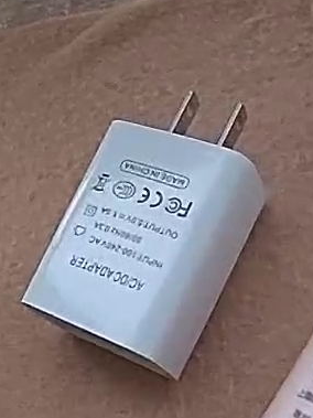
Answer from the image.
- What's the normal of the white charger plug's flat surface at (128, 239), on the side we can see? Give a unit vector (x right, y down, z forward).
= (-0.32, -0.43, -0.84)
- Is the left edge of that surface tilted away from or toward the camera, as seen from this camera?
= away
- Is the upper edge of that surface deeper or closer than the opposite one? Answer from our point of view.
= deeper
